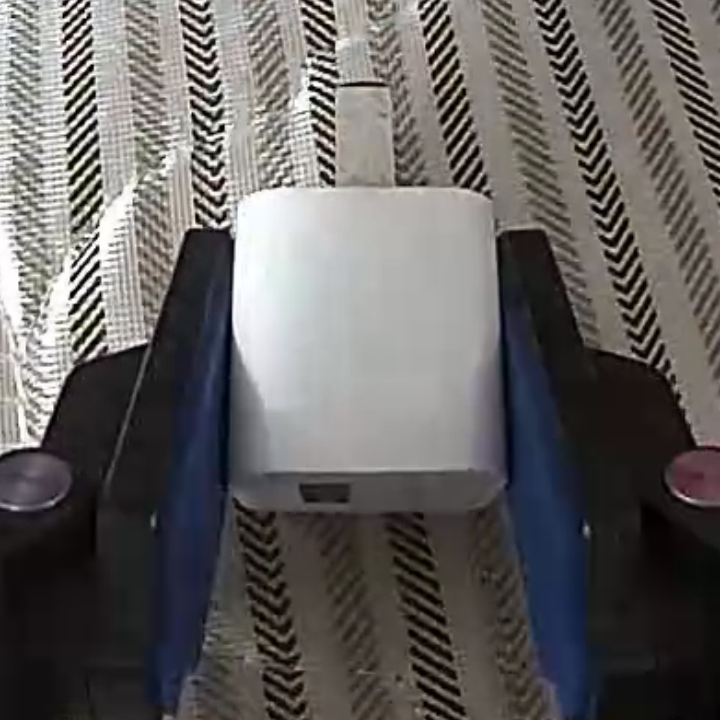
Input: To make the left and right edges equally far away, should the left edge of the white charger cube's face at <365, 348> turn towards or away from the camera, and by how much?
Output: Turn it 1° away from the camera.
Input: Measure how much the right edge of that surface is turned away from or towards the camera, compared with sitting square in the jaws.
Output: 0°.
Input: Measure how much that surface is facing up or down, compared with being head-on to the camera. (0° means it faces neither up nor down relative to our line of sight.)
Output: 9° up.
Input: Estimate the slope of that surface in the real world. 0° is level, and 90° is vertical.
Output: 7°.
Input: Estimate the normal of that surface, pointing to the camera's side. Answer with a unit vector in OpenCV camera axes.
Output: [0.02, -0.15, -0.99]
